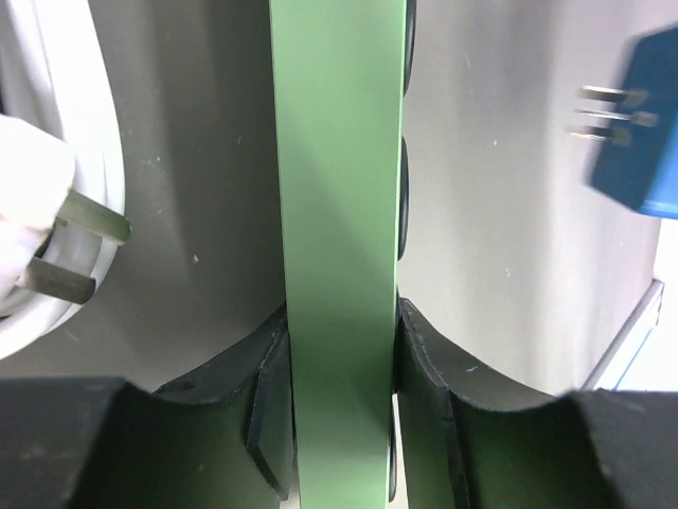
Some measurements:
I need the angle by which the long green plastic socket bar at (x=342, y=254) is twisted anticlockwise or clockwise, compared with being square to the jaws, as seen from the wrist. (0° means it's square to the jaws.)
1° clockwise.
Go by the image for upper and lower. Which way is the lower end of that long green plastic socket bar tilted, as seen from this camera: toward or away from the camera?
Away from the camera.
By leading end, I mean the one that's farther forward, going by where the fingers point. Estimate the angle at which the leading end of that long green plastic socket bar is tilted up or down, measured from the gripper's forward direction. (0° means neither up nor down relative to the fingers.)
60° up.
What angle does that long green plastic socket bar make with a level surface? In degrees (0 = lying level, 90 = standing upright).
0°.
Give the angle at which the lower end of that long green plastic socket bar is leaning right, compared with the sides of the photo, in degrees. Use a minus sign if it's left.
0
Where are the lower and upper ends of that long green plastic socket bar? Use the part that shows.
(x=341, y=508) and (x=342, y=0)
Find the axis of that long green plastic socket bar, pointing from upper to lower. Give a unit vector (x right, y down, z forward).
[0.00, 0.94, 0.33]
